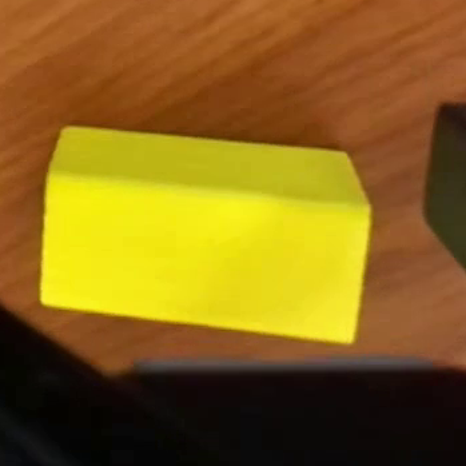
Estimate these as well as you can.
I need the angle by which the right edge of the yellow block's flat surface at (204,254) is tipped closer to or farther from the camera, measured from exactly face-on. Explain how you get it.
Normal (right, down, forward): [-0.01, 0.39, -0.92]
Result: 3° closer

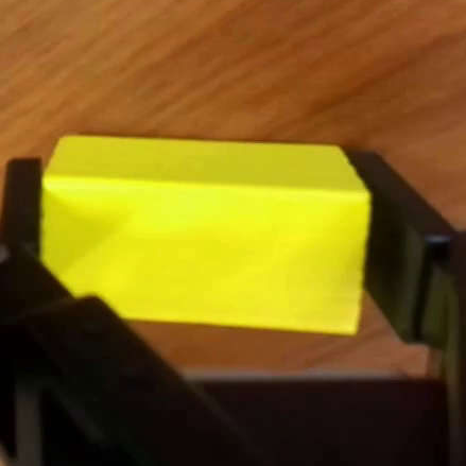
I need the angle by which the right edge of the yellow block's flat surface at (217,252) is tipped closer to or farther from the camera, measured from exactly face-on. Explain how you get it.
Normal (right, down, forward): [0.05, 0.45, -0.89]
Result: 2° farther

